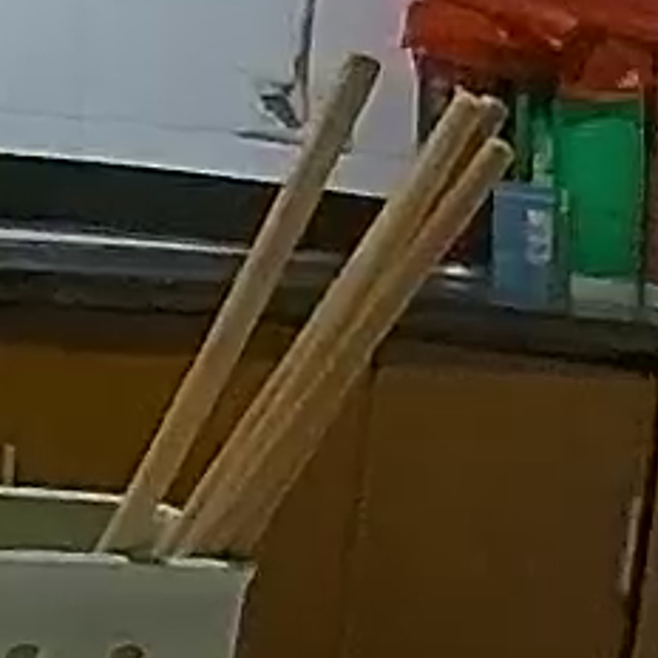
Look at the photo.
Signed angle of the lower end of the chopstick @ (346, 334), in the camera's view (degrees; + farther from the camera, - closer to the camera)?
5
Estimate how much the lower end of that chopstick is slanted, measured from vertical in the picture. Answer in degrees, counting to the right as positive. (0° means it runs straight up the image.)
-33
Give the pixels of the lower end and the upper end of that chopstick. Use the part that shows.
(191, 564) and (493, 102)
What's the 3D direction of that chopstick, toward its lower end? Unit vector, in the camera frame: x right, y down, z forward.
x=-0.56, y=0.82, z=0.09
